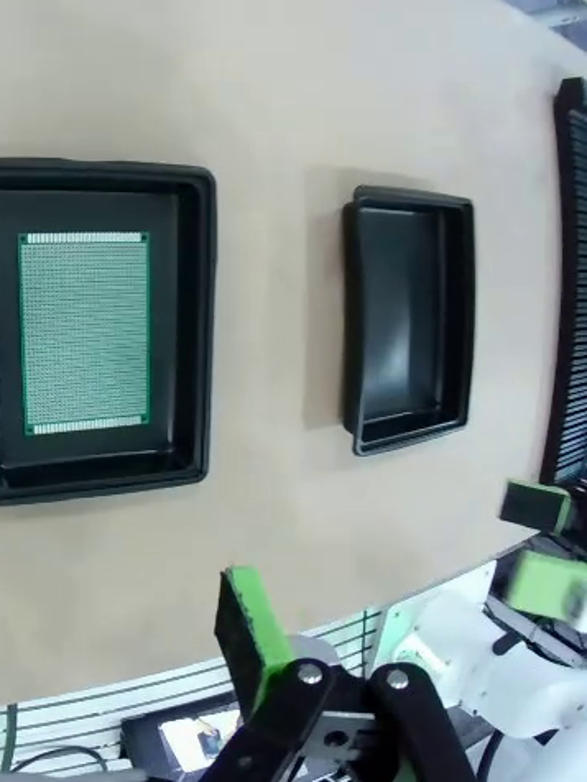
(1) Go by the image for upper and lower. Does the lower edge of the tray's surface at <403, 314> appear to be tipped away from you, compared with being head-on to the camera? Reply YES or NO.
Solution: YES
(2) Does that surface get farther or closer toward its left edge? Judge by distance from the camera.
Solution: Closer.
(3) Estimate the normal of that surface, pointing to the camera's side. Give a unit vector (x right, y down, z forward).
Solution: (0.58, 0.22, -0.79)
